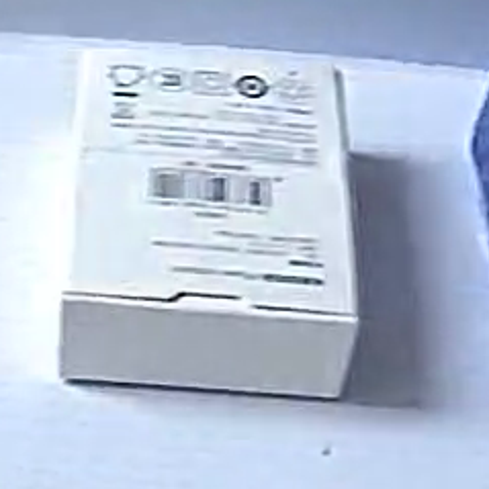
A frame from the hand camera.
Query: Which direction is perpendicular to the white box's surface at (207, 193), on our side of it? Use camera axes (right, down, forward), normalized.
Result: (0.12, -0.69, -0.72)
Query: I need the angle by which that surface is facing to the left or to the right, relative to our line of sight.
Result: To the right by 8 degrees
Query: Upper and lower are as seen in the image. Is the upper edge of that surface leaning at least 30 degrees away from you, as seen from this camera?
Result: Yes
